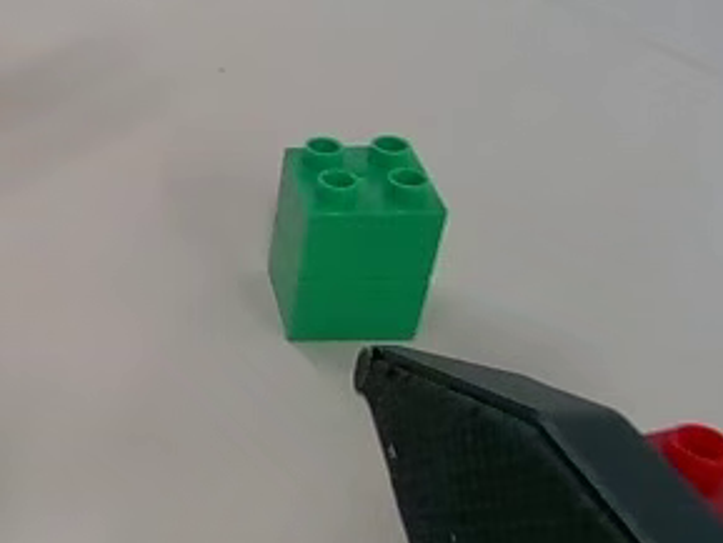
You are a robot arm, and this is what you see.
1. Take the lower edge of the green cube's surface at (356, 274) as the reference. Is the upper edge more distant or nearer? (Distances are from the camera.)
nearer
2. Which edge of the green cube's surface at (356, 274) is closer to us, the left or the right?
left
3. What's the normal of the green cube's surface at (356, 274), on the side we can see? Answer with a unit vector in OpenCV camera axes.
x=0.20, y=0.53, z=-0.82
